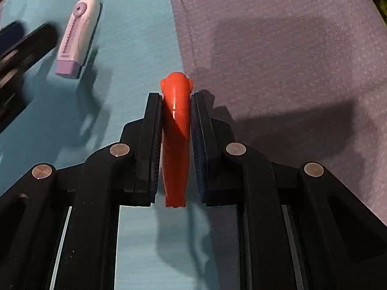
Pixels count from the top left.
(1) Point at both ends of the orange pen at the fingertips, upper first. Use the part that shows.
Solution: (176,72) and (175,207)
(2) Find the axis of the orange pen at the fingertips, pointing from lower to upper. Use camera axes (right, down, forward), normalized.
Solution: (0.01, -0.99, -0.16)
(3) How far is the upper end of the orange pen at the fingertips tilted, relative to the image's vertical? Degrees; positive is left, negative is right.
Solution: -1
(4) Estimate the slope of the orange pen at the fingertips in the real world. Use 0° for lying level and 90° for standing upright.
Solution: 14 degrees
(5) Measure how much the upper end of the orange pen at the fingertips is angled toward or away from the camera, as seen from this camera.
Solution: Toward by 9 degrees
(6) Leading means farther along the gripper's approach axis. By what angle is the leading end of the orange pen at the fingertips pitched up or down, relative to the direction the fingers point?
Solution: Up by 60 degrees
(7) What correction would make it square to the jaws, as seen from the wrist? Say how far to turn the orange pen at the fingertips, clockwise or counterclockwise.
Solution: Turn it counterclockwise by 1 degree
